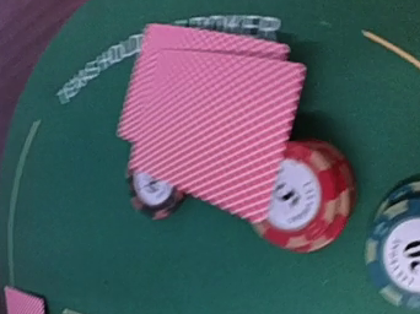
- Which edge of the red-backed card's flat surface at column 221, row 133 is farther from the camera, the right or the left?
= Left
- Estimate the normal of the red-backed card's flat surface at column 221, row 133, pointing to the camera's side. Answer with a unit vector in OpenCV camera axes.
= x=-0.65, y=-0.05, z=-0.76
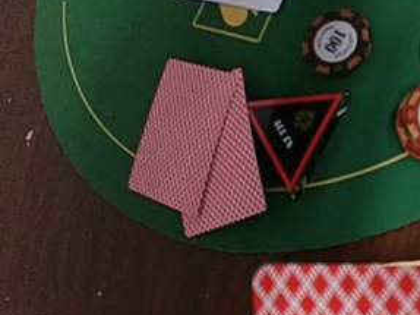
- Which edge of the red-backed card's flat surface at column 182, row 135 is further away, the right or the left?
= Left
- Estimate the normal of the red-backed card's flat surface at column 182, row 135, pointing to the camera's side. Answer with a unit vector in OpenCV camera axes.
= x=-0.57, y=-0.14, z=-0.81
